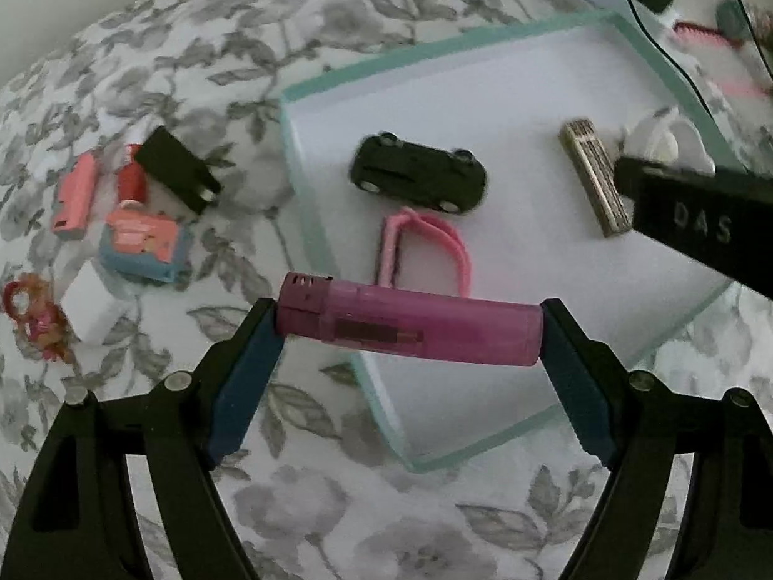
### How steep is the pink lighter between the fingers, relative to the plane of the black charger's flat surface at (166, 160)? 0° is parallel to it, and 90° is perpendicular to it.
3°.

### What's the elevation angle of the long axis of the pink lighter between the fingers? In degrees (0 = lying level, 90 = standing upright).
3°.

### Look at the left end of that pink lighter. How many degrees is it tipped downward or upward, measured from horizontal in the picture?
9° up.

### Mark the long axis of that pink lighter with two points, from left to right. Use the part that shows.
(277, 300) and (542, 341)

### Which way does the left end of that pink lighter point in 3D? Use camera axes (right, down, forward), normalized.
(-0.99, -0.16, 0.04)

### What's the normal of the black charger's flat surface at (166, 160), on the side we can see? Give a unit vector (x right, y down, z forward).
(0.05, -0.19, -0.98)

